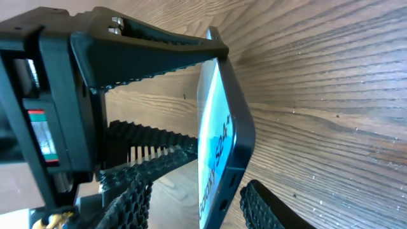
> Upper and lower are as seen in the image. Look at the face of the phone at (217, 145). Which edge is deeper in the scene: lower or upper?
Upper.
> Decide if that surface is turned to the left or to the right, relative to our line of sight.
Left.
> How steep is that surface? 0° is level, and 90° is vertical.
34°.
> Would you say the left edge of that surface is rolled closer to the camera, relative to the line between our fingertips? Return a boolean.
False
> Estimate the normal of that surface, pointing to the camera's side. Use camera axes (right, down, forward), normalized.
x=-0.98, y=-0.12, z=-0.13
